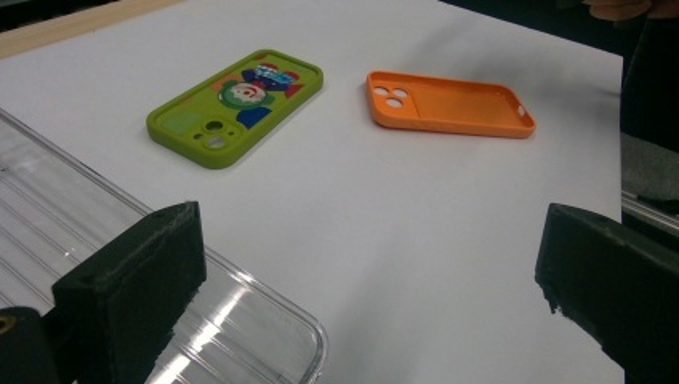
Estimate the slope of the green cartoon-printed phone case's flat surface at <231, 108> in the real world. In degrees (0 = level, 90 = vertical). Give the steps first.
Normal (right, down, forward): x=0.13, y=-0.67, z=-0.73
Up: x=0.13, y=-0.66, z=-0.74
Result: 1°
